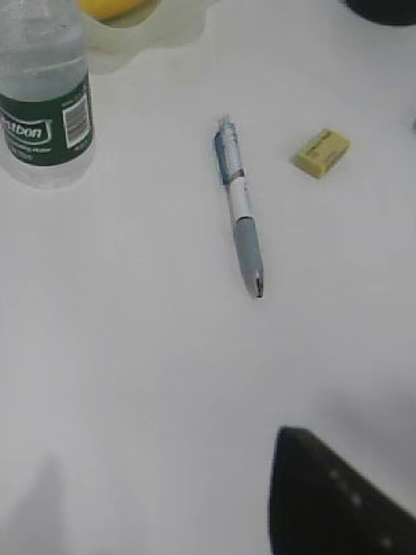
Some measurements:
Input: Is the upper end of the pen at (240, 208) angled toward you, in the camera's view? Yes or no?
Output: No.
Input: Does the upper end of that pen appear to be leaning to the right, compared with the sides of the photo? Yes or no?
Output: No.
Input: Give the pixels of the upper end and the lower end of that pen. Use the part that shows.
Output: (221, 118) and (259, 297)
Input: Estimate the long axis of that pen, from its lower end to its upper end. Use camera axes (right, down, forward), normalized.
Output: [-0.14, -0.83, 0.54]
